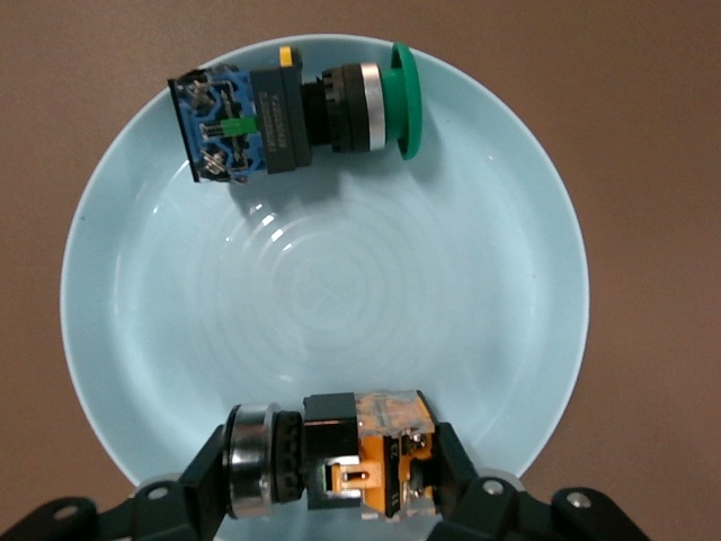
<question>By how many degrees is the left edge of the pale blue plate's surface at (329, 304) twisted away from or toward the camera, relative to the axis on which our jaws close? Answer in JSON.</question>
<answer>{"direction": "none", "degrees": 0}</answer>
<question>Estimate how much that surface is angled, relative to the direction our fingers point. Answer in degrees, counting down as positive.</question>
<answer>-8</answer>
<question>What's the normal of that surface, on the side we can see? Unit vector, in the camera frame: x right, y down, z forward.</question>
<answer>(-0.02, -0.07, -1.00)</answer>
